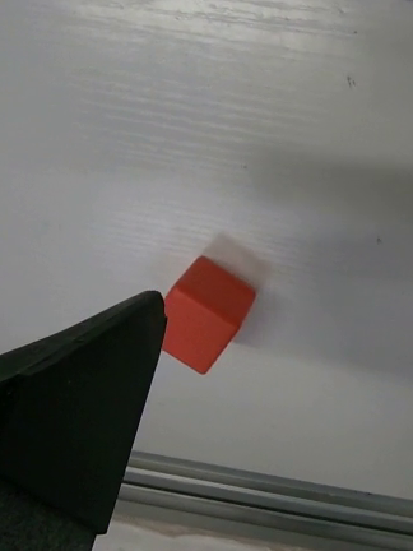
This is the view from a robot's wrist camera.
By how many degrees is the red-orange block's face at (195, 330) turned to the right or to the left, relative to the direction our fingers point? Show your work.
Normal (right, down, forward): [-0.27, 0.43, -0.86]
Fingers: [0.15, -0.81, 0.57]
Result: 3° left
